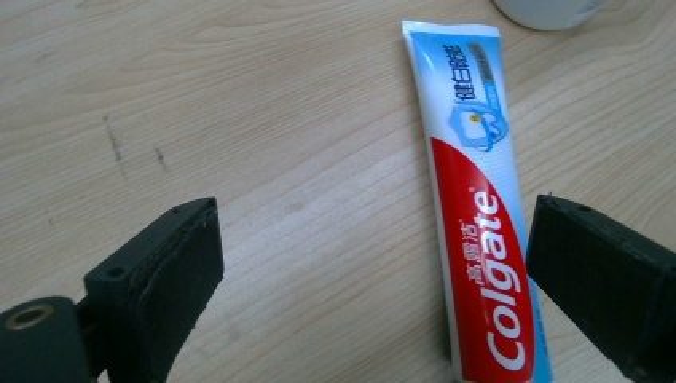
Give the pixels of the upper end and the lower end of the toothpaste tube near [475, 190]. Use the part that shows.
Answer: [446, 7] and [504, 382]
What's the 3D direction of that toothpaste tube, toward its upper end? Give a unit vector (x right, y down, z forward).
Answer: (0.00, -0.93, 0.37)
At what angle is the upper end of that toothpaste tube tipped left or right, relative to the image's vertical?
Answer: 9 degrees left
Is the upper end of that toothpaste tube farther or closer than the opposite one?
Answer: Farther
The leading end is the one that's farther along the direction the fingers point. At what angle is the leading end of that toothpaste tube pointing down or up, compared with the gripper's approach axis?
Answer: 51 degrees up
